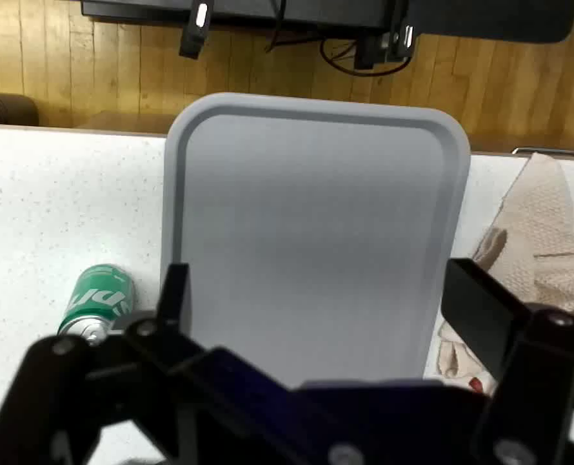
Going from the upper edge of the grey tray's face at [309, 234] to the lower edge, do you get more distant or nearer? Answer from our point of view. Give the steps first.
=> Normal (right, down, forward): [0.26, 0.30, -0.92]
Result: more distant
